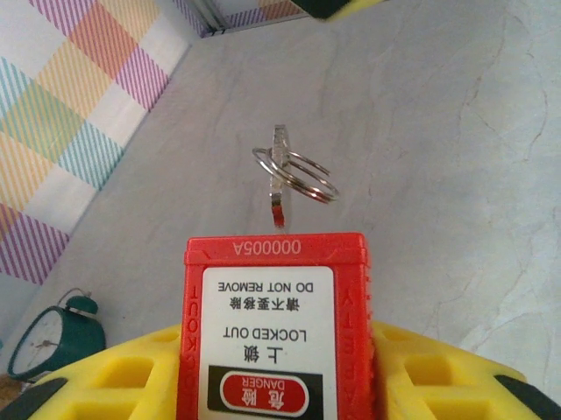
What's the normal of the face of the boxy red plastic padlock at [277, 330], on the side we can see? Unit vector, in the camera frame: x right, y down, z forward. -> x=-0.22, y=-0.23, z=-0.95
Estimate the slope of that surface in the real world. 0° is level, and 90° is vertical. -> 22°
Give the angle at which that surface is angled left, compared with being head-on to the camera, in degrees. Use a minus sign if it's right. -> 14
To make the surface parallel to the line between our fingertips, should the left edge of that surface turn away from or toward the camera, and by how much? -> turn it toward the camera by 14°
